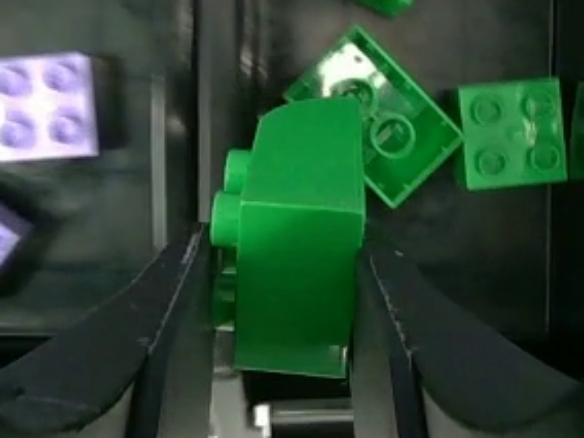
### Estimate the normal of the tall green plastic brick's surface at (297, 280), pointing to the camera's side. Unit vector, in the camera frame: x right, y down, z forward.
[-0.07, 0.31, -0.95]

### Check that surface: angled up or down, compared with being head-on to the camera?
down

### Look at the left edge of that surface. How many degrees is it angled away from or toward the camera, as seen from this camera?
4 degrees away from the camera

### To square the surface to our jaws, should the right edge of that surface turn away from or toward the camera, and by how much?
turn it 4 degrees away from the camera

